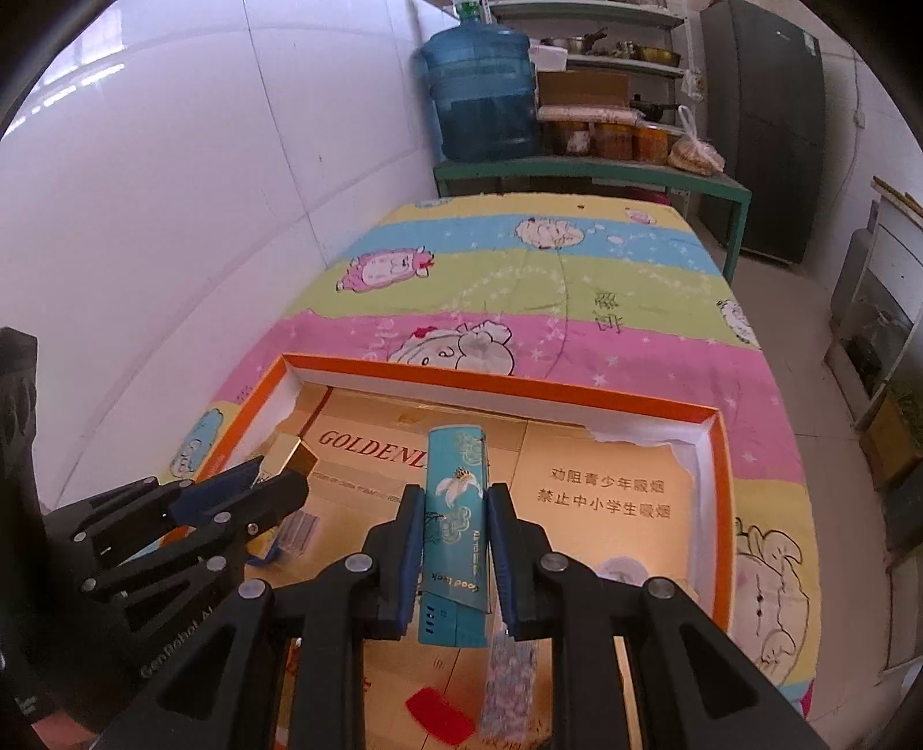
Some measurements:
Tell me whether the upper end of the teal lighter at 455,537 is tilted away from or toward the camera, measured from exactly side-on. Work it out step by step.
Ends: upper 452,426; lower 459,647
Axis, lower to upper (right, down, forward): (-0.04, -0.77, 0.63)
Result: Away from the camera

